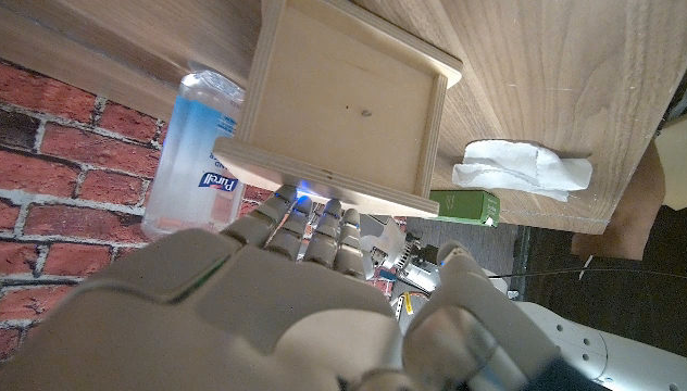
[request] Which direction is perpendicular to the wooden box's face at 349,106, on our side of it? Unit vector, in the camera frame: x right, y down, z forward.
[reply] x=0.39, y=-0.06, z=-0.92
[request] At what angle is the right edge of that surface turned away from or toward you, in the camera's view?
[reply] away from me by 26°
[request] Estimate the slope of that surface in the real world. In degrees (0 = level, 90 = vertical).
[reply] 88°
